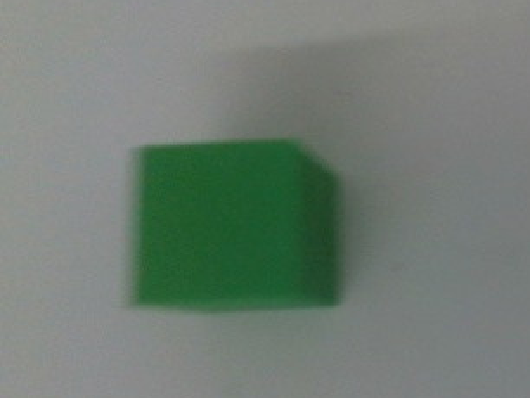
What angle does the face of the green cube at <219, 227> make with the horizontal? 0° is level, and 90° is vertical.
2°.
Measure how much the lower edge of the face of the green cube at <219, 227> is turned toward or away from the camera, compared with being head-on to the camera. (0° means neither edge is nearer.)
Toward by 12°.
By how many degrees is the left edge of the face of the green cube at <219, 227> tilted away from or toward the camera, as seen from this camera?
Away by 24°.
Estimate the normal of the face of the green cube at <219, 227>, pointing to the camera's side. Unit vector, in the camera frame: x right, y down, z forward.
[-0.36, -0.22, -0.91]
